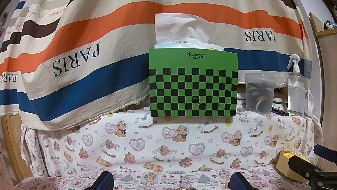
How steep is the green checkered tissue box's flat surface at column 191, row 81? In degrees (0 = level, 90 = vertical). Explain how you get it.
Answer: Normal (right, down, forward): [-0.01, 0.09, -1.00]
Up: [0.00, -1.00, -0.02]
Result: 86 deg.
